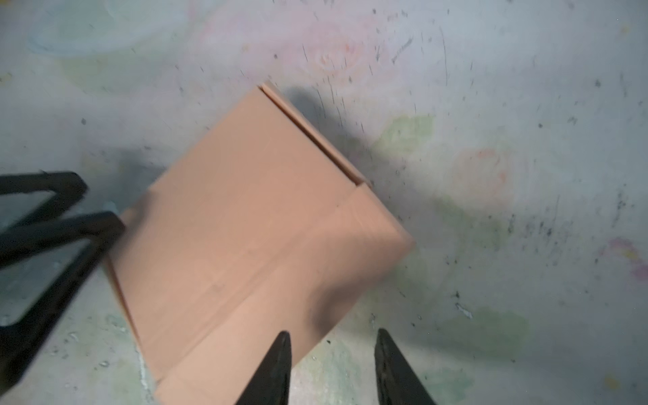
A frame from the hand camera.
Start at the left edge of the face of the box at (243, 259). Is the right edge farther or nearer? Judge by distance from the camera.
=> nearer
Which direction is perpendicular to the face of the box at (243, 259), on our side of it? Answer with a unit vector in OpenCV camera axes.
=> [-0.22, -0.26, -0.94]
